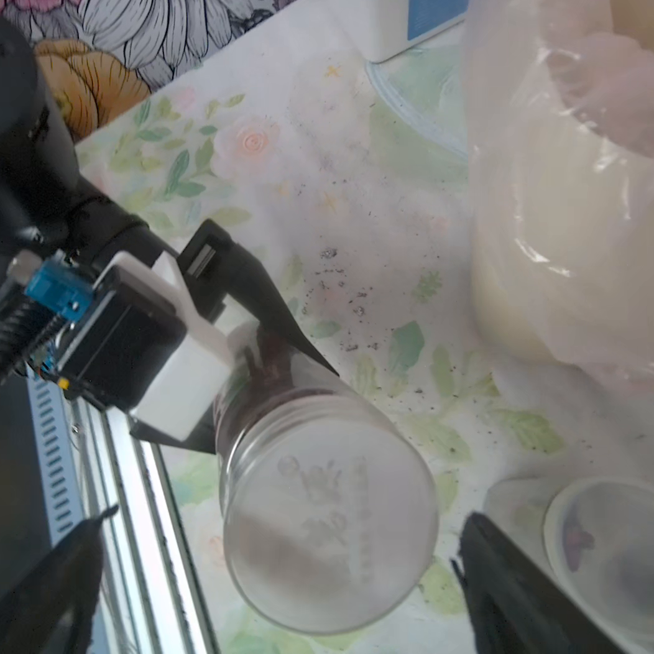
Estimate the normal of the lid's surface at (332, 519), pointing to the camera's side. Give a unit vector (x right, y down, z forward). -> (0.23, 0.20, -0.95)
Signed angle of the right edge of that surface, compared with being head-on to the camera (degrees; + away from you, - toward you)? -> 16
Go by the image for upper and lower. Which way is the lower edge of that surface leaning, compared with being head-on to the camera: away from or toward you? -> away from me
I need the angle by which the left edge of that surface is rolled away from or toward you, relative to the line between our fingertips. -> toward me by 7 degrees
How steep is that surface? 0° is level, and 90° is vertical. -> 36 degrees
